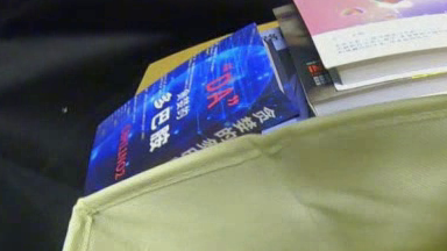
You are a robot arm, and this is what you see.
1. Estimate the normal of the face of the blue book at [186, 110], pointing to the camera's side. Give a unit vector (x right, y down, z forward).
(-0.62, -0.56, -0.55)
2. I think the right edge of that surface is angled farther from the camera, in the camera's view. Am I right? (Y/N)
N
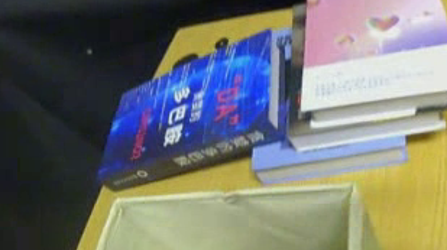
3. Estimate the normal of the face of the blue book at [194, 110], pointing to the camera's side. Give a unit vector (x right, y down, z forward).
(-0.57, -0.54, -0.62)
